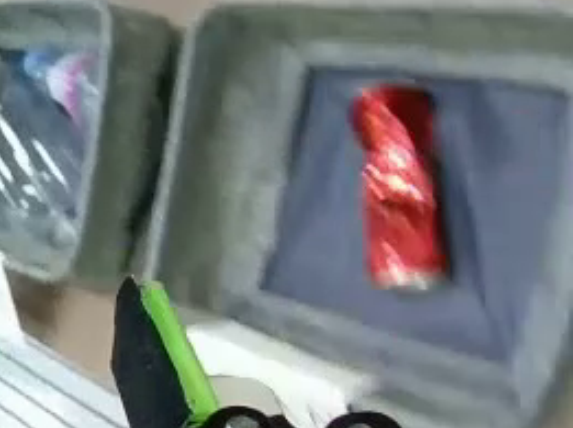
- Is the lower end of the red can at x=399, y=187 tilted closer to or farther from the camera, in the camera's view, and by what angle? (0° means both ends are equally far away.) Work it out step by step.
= Ends: lower x=404, y=291; upper x=388, y=84
Axis, upper to lower (right, down, forward): (0.05, 0.98, -0.21)
Result: 13 deg closer
